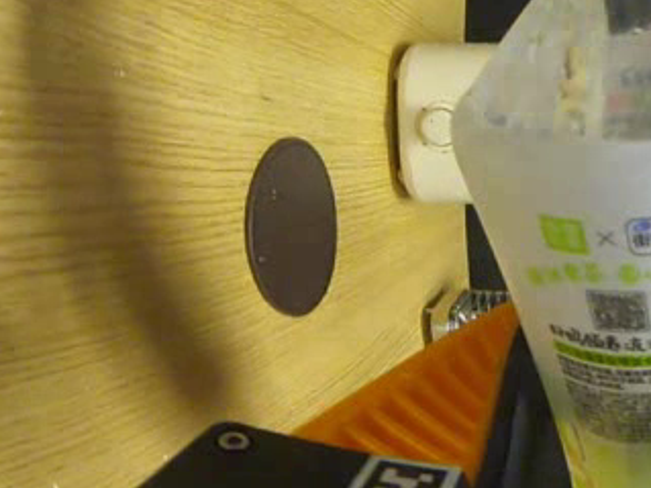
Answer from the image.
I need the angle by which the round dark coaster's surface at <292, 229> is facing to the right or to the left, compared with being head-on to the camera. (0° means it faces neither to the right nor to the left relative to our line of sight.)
61 deg right

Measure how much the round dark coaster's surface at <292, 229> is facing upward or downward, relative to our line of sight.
5 deg down

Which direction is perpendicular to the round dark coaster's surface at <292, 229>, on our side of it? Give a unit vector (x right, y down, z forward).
[0.90, 0.04, -0.44]

